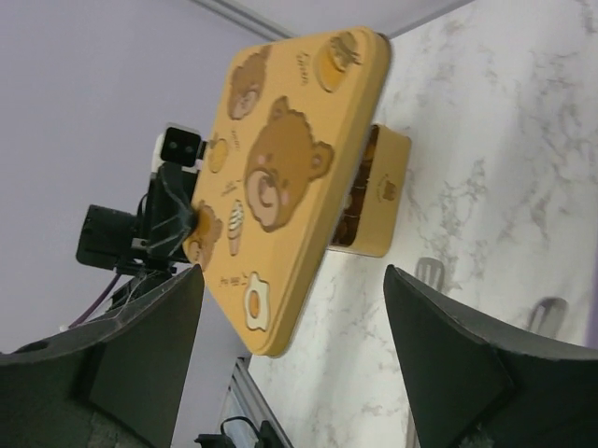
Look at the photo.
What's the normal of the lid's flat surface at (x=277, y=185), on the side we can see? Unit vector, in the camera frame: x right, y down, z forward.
(-0.78, -0.18, -0.60)
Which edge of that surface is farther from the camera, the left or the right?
the left edge
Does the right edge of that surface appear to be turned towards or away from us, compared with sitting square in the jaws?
towards us
